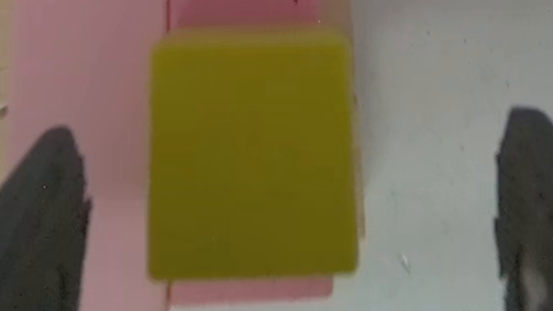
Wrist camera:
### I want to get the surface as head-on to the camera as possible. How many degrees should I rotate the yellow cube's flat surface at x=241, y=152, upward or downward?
Turn it 10 degrees upward

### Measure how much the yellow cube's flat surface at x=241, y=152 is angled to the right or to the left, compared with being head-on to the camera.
2 degrees to the left

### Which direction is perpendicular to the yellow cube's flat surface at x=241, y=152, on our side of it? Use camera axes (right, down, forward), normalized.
x=0.00, y=0.18, z=-0.98

